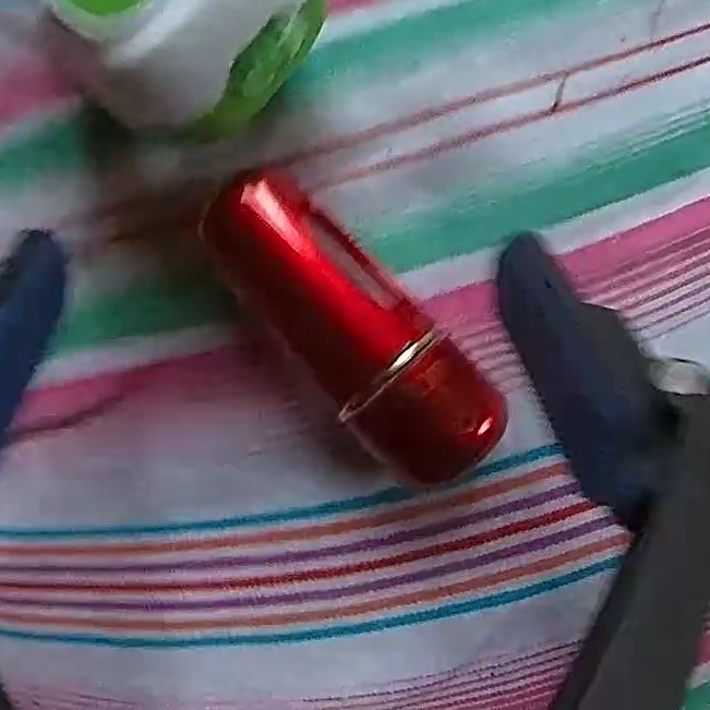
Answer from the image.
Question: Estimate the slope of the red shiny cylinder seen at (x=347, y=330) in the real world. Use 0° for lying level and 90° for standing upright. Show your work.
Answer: Ends: upper (x=230, y=182); lower (x=469, y=472)
Axis, lower to upper (right, down, forward): x=-0.62, y=-0.78, z=0.08
Up: x=-0.09, y=0.09, z=-0.99
Result: 5°

